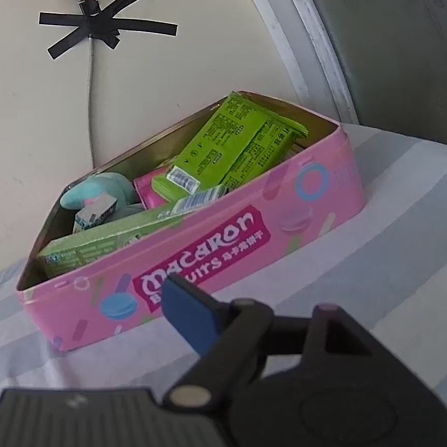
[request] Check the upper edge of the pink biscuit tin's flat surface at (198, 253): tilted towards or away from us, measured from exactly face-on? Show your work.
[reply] Normal (right, down, forward): [0.23, 0.41, -0.88]
Result: Towards us.
